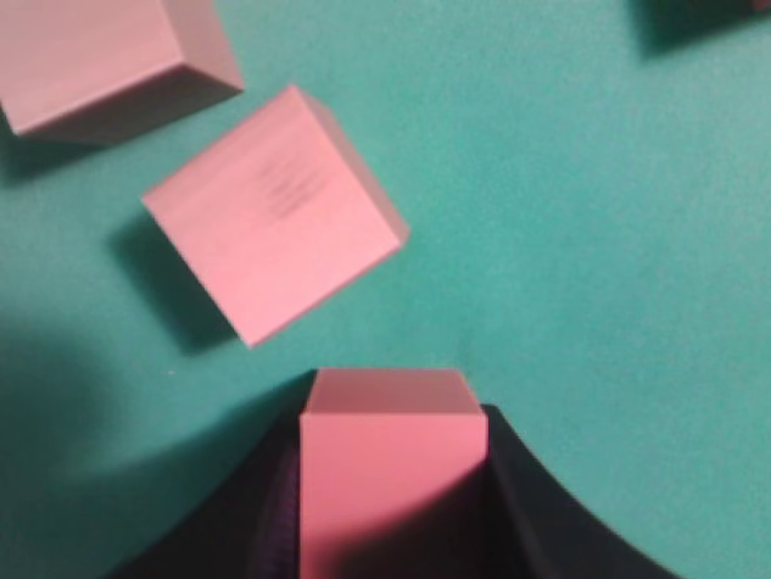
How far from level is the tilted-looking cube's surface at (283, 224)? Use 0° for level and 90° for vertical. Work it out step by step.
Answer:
Normal (right, down, forward): x=-0.09, y=0.19, z=-0.98
Up: x=-0.08, y=0.19, z=-0.98
Result: 1 degree
